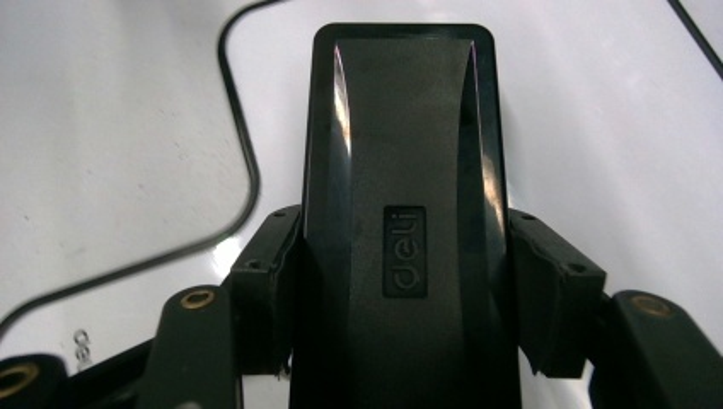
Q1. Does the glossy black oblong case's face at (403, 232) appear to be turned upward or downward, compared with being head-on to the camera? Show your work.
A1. Normal (right, down, forward): [-0.05, -0.22, -0.97]
Result: Upward.

